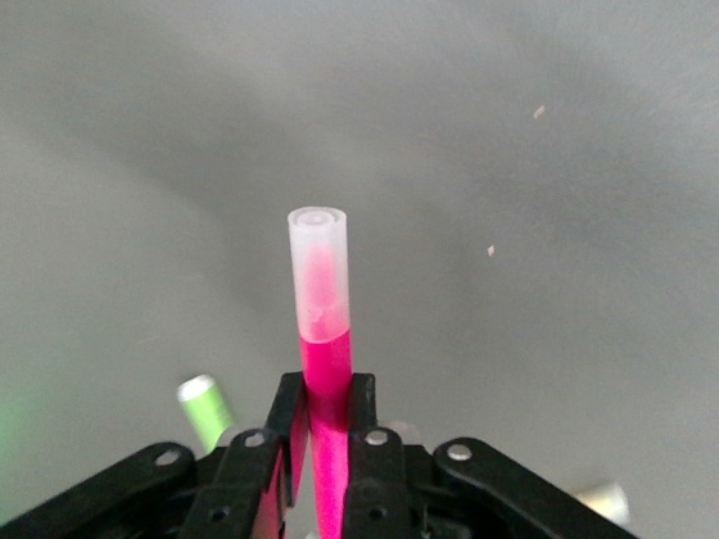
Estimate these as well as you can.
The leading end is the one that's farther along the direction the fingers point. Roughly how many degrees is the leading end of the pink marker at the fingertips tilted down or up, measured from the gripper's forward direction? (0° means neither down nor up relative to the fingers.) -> 75 degrees down
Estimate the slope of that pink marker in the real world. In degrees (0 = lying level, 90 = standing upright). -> 10 degrees
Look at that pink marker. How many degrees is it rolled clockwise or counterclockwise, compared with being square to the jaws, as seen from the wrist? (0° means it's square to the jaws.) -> 0 degrees
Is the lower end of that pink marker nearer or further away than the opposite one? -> further away
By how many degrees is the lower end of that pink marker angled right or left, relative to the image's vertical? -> 3 degrees right
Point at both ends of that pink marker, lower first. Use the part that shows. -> (335, 538) and (317, 207)
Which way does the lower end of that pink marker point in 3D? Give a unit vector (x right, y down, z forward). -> (0.02, 0.92, 0.40)
